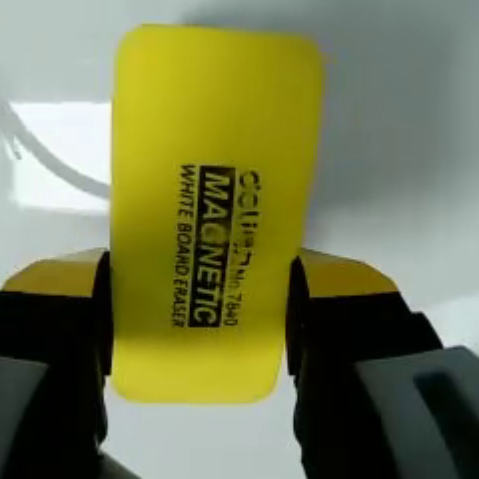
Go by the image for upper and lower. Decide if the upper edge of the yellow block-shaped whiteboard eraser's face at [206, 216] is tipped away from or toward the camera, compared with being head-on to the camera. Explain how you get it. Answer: Normal (right, down, forward): (0.14, 0.39, -0.91)
Result: Toward.
